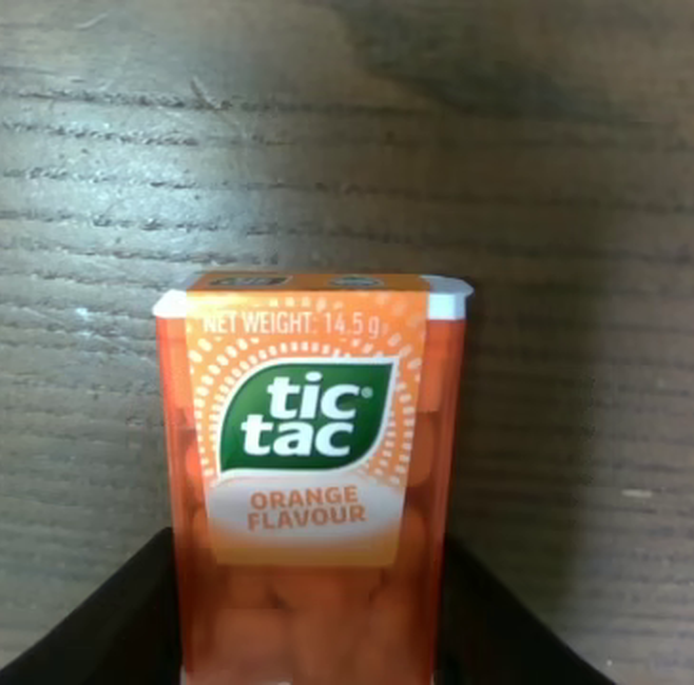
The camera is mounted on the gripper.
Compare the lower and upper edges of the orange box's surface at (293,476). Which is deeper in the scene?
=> the lower edge
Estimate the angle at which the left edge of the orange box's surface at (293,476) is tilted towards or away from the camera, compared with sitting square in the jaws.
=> towards the camera by 4°
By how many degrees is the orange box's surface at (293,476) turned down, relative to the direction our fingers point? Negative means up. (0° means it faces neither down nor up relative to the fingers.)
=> -14
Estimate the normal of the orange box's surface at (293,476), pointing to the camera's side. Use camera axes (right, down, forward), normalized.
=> x=0.08, y=0.22, z=-0.97
